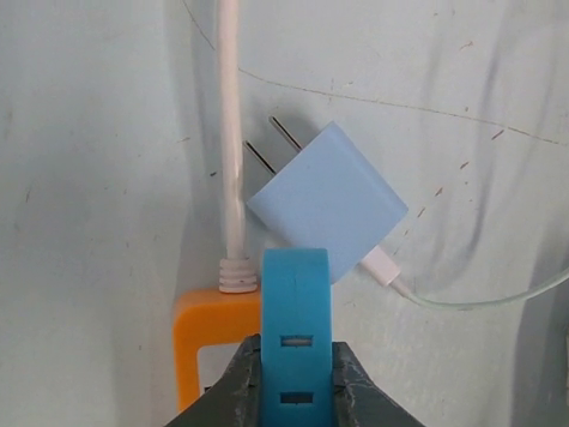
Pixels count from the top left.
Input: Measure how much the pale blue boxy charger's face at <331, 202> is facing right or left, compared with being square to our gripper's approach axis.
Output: 10 deg right.
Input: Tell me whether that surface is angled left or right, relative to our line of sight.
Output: Right.
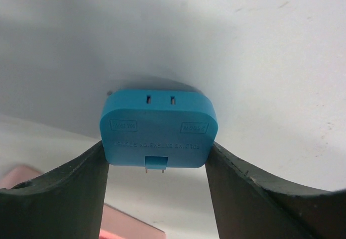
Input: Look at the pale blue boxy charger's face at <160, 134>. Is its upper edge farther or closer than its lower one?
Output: Closer.
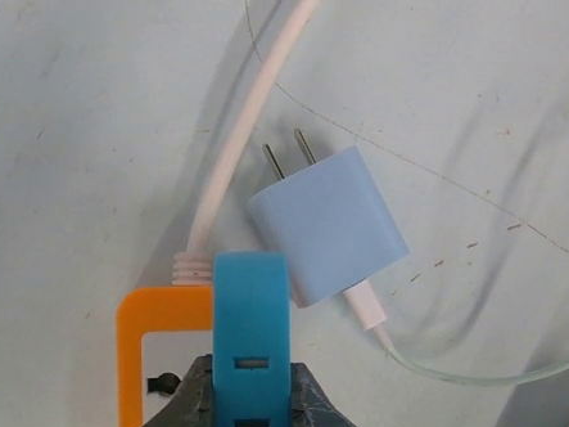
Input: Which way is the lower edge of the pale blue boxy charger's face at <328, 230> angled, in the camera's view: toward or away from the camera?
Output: Toward.
